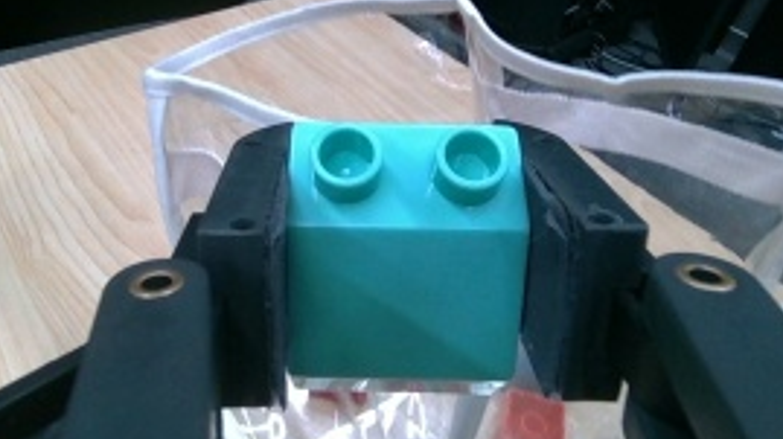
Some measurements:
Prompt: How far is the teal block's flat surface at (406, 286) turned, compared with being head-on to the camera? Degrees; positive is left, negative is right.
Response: -3

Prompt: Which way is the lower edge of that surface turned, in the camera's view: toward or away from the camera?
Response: Away from the camera

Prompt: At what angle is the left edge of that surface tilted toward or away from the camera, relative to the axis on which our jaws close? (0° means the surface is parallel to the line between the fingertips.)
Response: Away from the camera by 3°

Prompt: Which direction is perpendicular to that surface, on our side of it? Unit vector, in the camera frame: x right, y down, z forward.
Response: (0.02, 0.35, -0.93)

